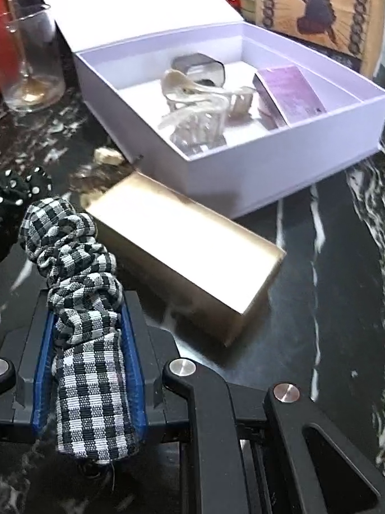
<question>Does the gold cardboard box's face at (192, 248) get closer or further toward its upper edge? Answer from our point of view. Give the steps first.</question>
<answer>Normal (right, down, forward): [0.06, -0.60, -0.80]
Result: Further.</answer>
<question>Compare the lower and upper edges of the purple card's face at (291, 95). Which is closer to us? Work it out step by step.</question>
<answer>Normal (right, down, forward): [0.11, -0.28, -0.95]
Result: The lower edge.</answer>
